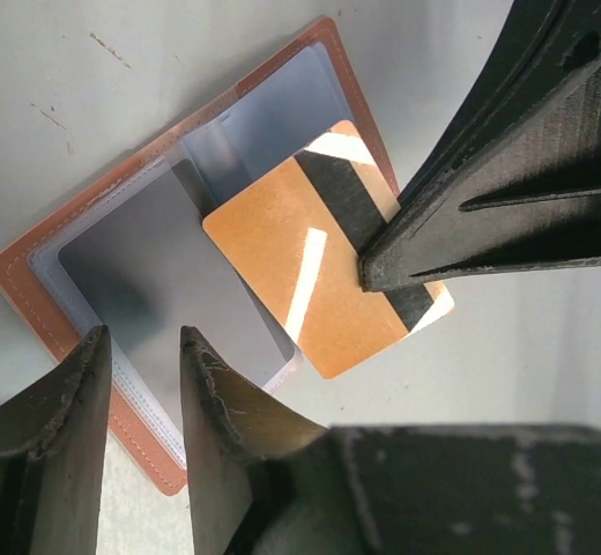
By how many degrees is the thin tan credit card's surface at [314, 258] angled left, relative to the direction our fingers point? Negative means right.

-3

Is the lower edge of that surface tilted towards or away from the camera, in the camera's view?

Away

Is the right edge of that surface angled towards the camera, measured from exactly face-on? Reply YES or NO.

NO

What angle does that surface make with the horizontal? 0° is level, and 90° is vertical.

29°

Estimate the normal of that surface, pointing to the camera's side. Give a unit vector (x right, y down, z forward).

x=0.32, y=0.36, z=-0.88

